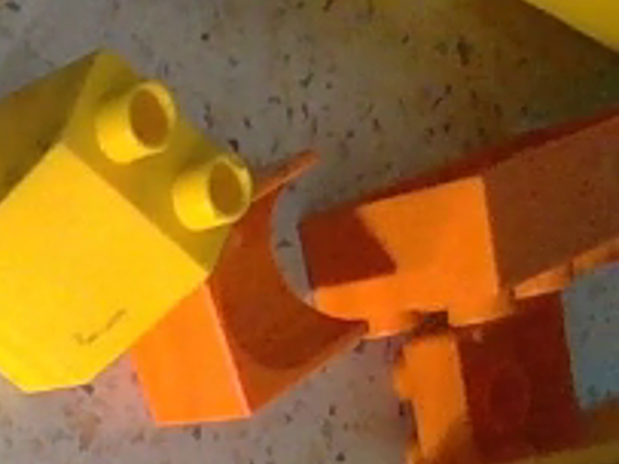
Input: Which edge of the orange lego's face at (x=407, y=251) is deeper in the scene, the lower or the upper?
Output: the lower edge
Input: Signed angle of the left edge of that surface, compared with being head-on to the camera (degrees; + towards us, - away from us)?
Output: -33
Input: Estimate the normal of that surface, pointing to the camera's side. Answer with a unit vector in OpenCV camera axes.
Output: (-0.57, 0.20, -0.79)
